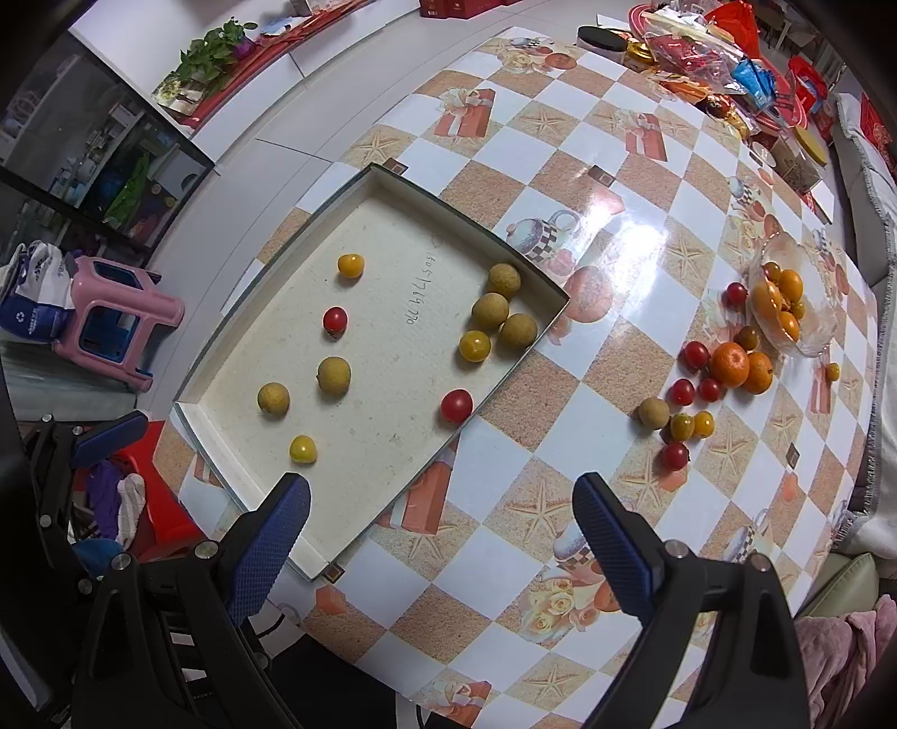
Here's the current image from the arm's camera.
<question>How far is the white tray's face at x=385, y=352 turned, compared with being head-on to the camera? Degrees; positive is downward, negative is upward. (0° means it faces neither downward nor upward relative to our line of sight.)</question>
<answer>-12</answer>
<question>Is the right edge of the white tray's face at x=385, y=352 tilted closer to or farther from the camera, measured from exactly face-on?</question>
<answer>closer</answer>
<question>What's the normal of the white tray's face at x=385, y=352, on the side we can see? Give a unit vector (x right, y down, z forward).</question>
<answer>[-0.10, -0.16, -0.98]</answer>
